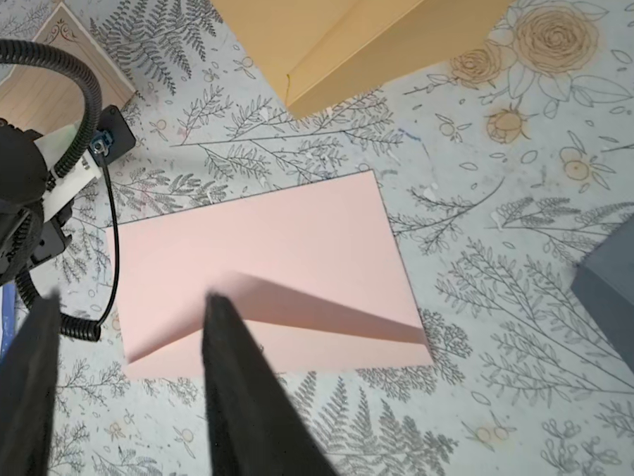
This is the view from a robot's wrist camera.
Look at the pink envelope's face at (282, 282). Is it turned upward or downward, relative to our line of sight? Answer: Down
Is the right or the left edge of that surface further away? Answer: Left
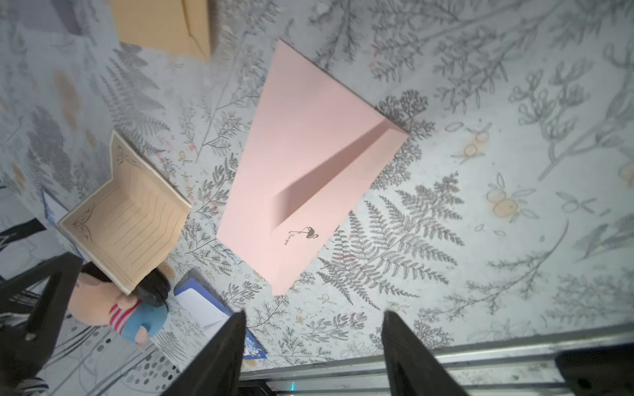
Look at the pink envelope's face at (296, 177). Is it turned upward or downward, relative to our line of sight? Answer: Down
